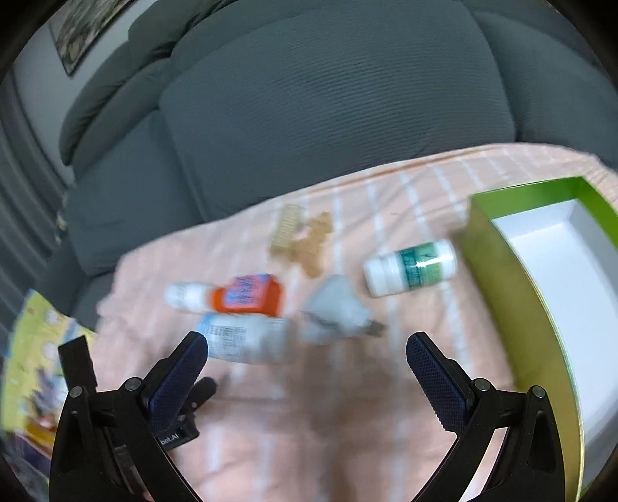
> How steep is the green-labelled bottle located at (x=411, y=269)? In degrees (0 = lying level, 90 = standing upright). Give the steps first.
Ends: right (x=456, y=255); left (x=366, y=282)
Axis, left to right (right, down, forward): [0.88, -0.29, -0.37]
Up: [-0.39, -0.67, -0.63]
Result: 5°.
